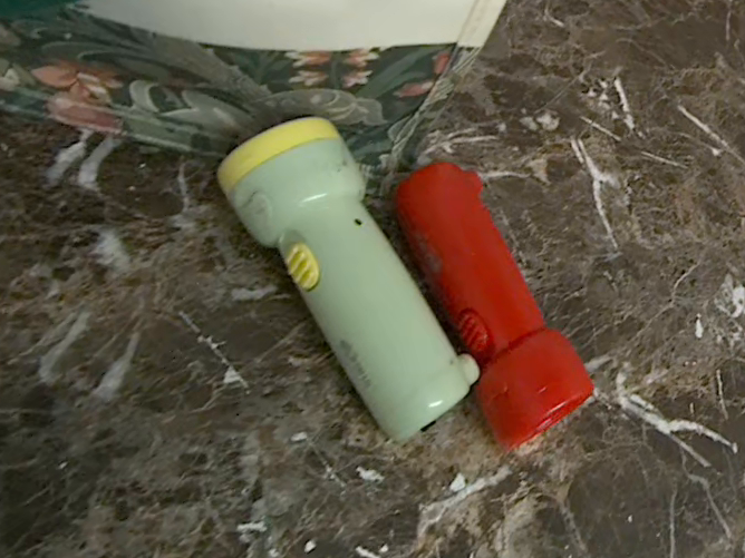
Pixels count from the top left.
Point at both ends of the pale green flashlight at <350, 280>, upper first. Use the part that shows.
<264, 131> and <433, 421>
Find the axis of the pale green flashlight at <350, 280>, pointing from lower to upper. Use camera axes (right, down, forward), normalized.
(-0.50, -0.86, 0.12)
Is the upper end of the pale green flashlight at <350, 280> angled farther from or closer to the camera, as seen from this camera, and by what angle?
farther from the camera by 8°
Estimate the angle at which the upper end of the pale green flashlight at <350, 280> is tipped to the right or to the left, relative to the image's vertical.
to the left by 30°
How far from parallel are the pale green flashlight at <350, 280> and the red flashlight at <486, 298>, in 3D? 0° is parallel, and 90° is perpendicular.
15°
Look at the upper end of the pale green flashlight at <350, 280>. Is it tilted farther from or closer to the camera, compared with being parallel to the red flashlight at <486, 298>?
closer to the camera
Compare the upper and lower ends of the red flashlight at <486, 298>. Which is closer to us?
the lower end
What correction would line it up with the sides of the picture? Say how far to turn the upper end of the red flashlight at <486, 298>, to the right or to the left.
turn it to the right by 27°
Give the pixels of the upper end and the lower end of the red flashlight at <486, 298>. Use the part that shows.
<420, 169> and <552, 426>
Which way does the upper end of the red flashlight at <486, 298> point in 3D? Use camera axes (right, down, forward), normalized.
(-0.41, -0.84, 0.36)
